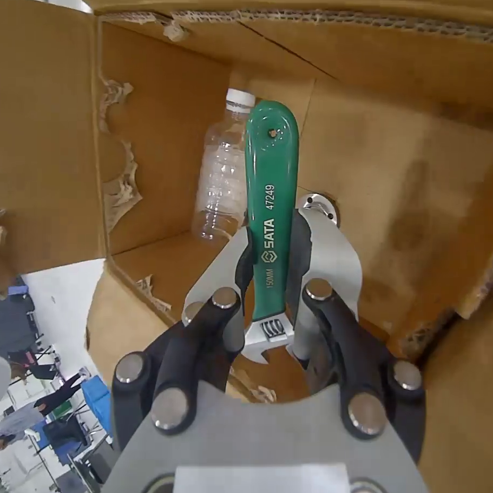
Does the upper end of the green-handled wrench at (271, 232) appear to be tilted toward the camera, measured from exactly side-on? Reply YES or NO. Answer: YES
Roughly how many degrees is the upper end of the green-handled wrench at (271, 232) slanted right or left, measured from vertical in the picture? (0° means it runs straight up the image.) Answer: 1° right.
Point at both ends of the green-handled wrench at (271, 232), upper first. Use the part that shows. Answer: (272, 101) and (270, 362)
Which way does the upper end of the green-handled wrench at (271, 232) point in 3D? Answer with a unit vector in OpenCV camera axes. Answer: (-0.04, -0.86, -0.51)
